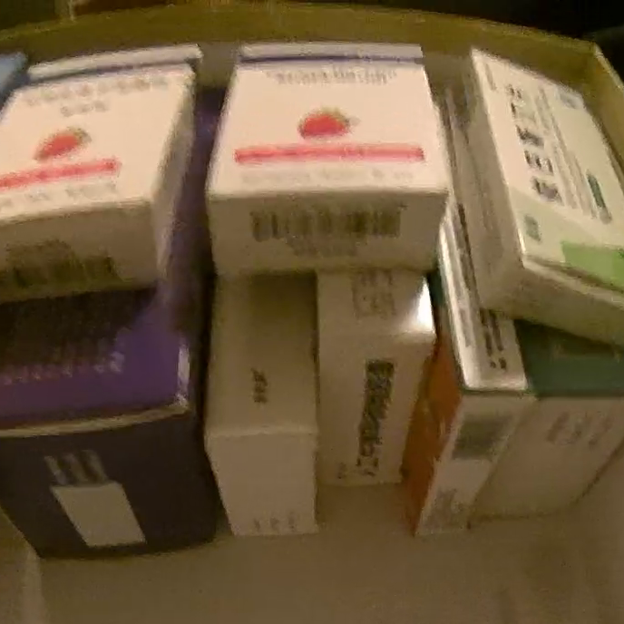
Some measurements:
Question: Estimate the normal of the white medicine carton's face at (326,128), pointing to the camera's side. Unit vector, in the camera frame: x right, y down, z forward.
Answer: (0.00, -0.66, -0.75)

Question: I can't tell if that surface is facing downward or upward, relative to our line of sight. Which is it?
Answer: up

